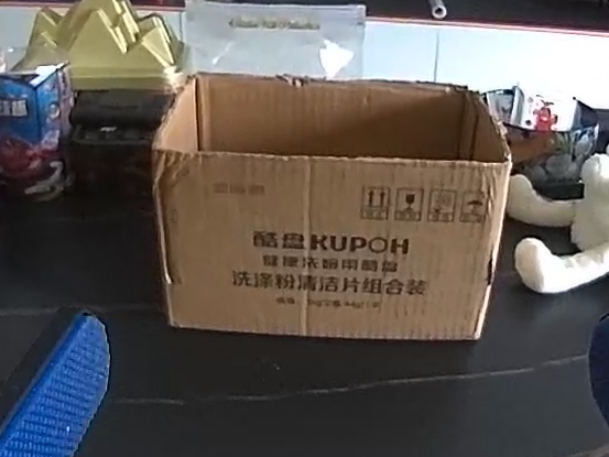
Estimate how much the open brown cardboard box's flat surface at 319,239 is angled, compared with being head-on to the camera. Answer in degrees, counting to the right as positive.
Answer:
-3
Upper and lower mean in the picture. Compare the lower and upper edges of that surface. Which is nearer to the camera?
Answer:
upper
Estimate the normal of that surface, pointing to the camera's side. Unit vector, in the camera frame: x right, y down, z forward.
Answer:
(-0.06, 0.55, -0.84)
